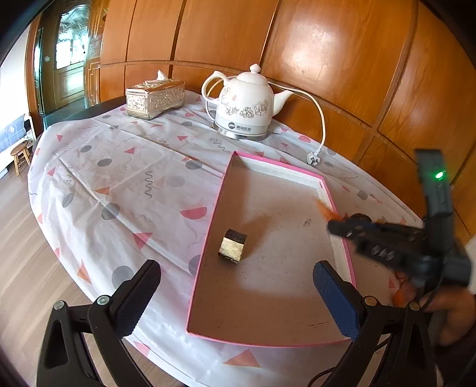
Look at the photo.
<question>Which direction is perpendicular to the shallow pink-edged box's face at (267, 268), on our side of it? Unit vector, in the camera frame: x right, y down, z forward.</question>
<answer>x=0.22, y=-0.72, z=-0.65</answer>
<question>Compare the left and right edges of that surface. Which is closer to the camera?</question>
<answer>left</answer>
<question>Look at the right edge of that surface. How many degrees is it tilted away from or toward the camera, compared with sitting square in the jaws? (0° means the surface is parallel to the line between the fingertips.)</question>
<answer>away by 11 degrees</answer>
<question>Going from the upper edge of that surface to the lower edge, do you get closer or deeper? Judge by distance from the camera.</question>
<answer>closer</answer>
